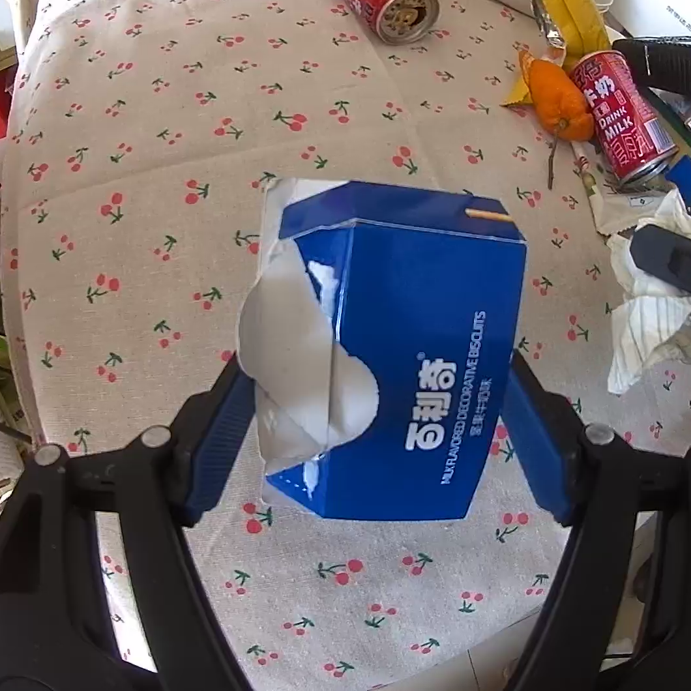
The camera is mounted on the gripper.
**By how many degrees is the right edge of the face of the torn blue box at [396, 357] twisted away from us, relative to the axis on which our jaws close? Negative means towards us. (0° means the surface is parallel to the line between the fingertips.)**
7

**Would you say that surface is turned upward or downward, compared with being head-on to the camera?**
Down

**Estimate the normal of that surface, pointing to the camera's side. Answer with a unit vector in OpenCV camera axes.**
x=0.07, y=0.28, z=-0.96

